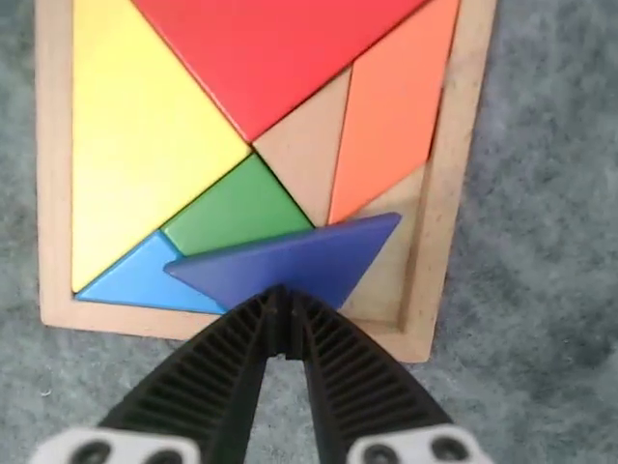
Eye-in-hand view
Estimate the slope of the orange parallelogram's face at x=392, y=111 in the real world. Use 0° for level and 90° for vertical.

1 deg

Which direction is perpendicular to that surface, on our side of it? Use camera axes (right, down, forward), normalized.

[0.03, 0.22, -0.98]

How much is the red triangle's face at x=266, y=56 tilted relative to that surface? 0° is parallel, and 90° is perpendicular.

1 deg

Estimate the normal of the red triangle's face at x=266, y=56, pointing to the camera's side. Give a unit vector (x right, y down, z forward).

[0.00, 0.21, -0.98]

